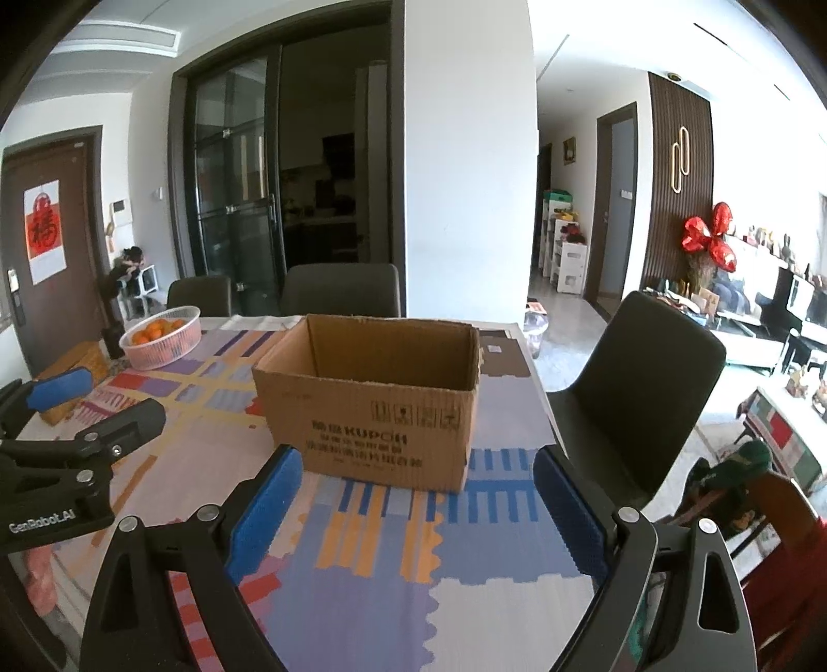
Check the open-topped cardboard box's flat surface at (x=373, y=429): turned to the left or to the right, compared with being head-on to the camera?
To the left.
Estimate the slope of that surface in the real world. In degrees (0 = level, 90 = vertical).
88°.
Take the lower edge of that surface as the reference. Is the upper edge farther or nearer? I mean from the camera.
Nearer.
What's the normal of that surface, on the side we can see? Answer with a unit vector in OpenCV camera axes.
x=-0.18, y=0.45, z=-0.87
